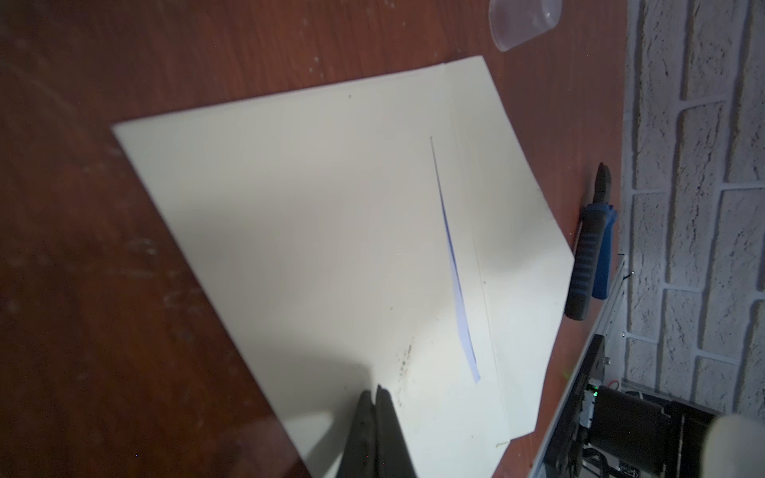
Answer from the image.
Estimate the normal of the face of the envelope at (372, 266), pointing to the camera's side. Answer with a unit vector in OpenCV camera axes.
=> (0.66, 0.05, -0.75)
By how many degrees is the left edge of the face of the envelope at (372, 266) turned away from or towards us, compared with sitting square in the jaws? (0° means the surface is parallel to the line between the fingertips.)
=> 39° towards
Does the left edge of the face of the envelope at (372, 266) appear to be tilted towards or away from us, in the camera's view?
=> towards
